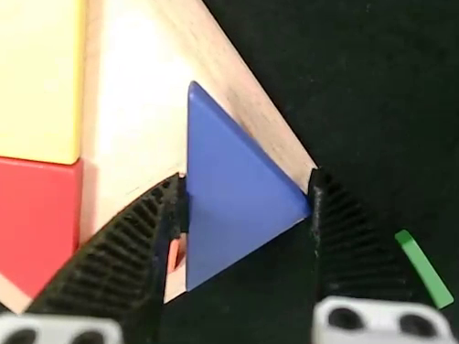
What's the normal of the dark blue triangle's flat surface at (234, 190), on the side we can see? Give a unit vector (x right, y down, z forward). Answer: x=-0.13, y=0.40, z=-0.91
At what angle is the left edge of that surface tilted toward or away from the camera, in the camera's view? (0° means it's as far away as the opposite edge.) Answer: Away from the camera by 8 deg.
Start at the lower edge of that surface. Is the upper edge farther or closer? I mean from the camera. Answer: Closer.
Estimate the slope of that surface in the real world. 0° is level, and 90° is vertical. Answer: 13 deg.
